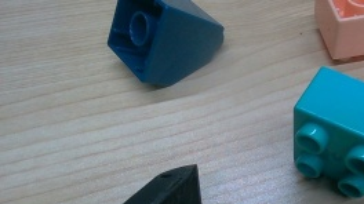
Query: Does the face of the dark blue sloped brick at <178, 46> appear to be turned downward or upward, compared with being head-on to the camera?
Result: Down.
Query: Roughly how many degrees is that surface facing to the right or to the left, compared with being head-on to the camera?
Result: Right by 32 degrees.
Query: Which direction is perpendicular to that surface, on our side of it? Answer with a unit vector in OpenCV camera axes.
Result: [0.49, 0.56, -0.67]
